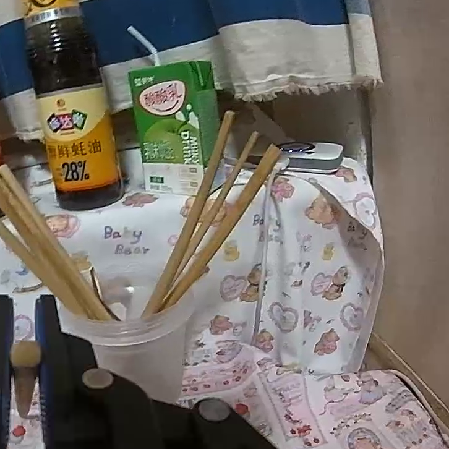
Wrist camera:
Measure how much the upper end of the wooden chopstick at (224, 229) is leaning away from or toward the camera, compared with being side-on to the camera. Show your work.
Ends: upper (277, 146); lower (165, 307)
Axis, lower to upper (right, down, forward): [0.56, -0.77, -0.29]
Result: Toward by 19°
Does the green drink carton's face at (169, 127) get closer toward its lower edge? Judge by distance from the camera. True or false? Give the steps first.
Normal (right, down, forward): [-0.44, 0.32, -0.84]
Result: False
